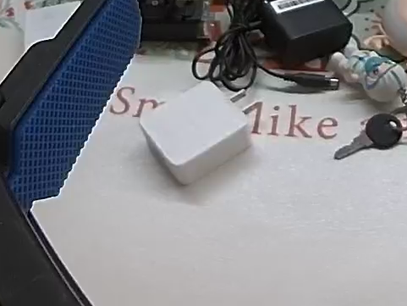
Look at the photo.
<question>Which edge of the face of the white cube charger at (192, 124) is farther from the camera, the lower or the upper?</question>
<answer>the upper edge</answer>
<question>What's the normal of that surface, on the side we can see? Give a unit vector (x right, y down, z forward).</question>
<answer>(-0.16, -0.54, -0.83)</answer>
